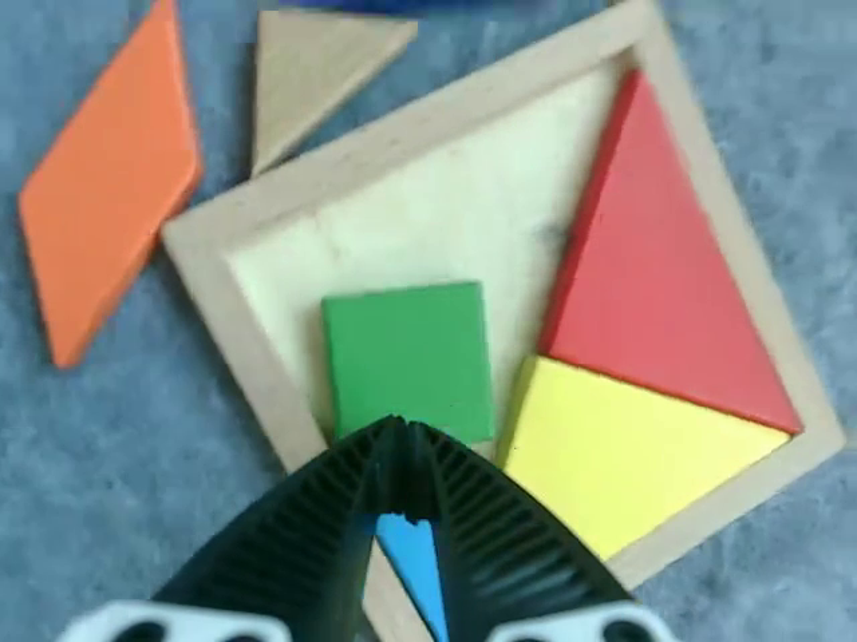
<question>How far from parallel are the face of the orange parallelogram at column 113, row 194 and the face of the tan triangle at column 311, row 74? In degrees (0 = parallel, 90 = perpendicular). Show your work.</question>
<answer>Normal (right, down, forward): (0.08, 0.03, -1.00)
Other normal: (0.17, 0.01, -0.99)
Result: 5 degrees</answer>
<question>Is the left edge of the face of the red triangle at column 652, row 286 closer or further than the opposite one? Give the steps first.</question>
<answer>Normal (right, down, forward): (0.17, -0.02, -0.99)
Result: Closer</answer>
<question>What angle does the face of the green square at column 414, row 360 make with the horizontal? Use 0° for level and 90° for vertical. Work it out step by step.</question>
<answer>Normal (right, down, forward): (0.13, 0.01, -0.99)
Up: (0.14, 0.00, -0.99)
Result: 1 degree</answer>
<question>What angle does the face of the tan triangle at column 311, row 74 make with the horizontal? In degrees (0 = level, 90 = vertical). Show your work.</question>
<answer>Normal (right, down, forward): (0.17, 0.01, -0.99)
Up: (0.14, 0.00, -0.99)
Result: 2 degrees</answer>
